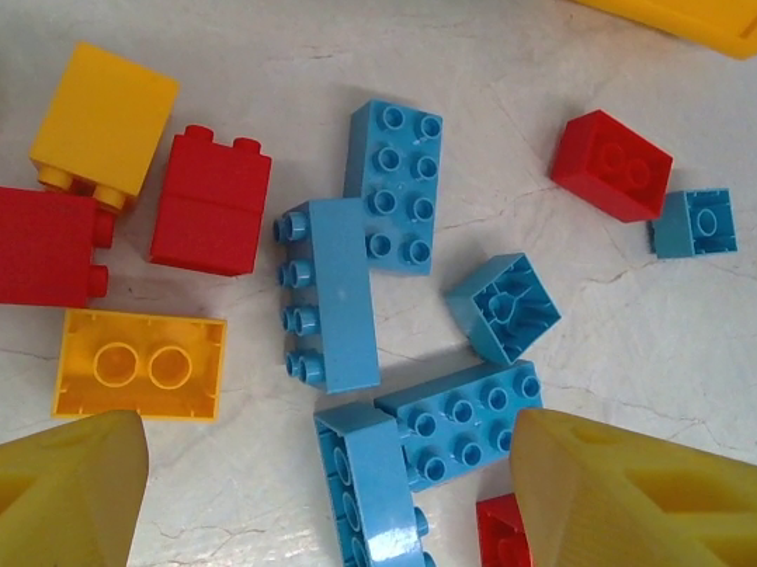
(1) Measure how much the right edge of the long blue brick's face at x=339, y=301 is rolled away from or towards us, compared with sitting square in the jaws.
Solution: 20 deg away
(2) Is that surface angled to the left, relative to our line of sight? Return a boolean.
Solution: False
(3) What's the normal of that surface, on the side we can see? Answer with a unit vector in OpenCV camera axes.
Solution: x=0.43, y=-0.02, z=-0.90
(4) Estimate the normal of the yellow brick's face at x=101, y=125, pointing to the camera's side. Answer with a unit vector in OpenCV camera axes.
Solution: x=0.44, y=-0.01, z=-0.90
